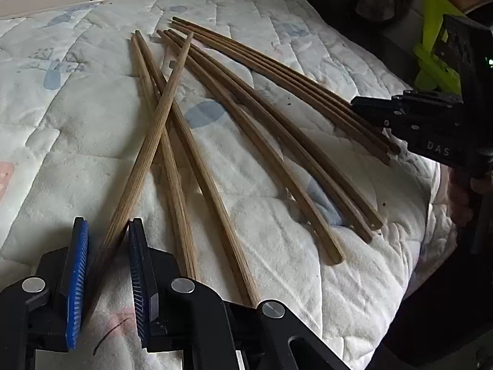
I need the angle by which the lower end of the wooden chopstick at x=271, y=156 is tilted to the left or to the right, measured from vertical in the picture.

37° right.

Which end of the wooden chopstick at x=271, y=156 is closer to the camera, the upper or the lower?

Lower.

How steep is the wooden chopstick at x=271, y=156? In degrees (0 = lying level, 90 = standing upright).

0°.

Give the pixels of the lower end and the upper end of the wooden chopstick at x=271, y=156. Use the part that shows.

x=341, y=262 and x=186, y=59

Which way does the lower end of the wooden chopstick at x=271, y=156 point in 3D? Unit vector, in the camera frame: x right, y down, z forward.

(0.53, 0.76, -0.37)

